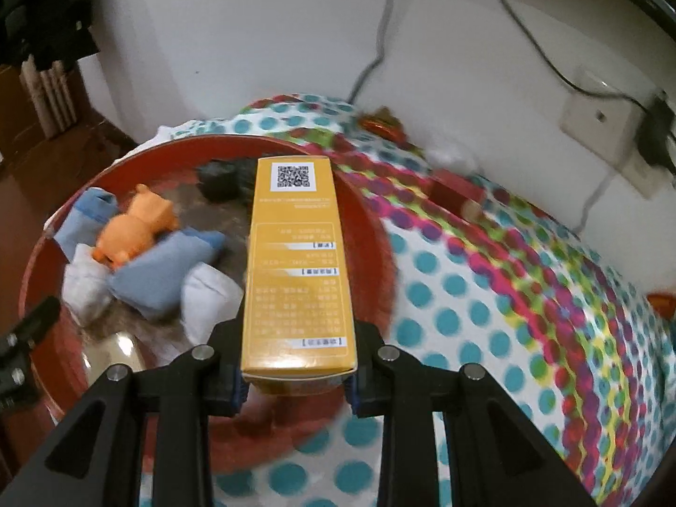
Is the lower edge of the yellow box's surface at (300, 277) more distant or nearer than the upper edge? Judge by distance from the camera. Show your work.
Normal (right, down, forward): (0.12, -0.52, -0.85)
Result: nearer
